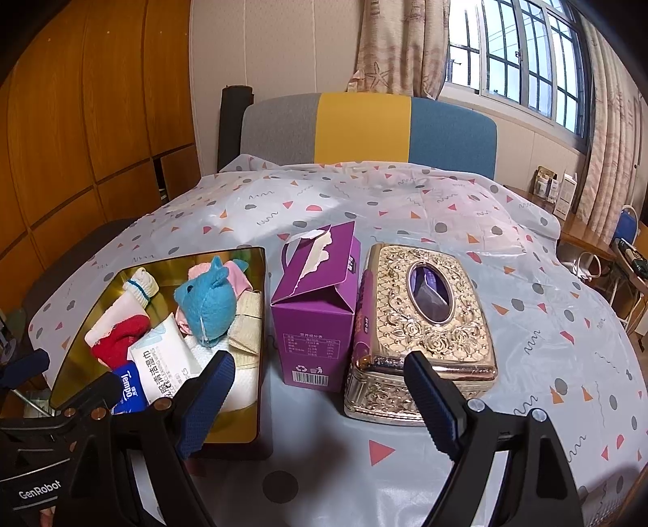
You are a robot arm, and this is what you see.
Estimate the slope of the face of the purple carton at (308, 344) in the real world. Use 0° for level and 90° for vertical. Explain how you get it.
Normal (right, down, forward): x=-0.12, y=0.54, z=-0.83
Up: x=0.01, y=-0.82, z=-0.57
Result: 88°.
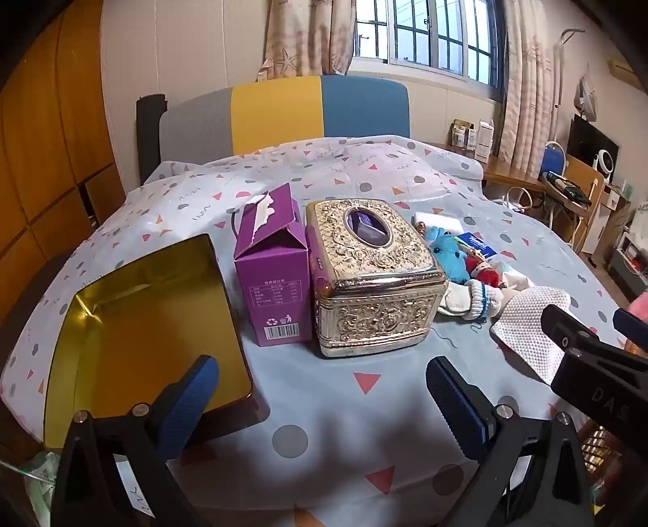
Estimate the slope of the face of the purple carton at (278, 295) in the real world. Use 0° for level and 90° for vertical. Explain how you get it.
Normal (right, down, forward): x=0.22, y=0.57, z=-0.79
Up: x=-0.01, y=-0.79, z=-0.61
Result: 88°.
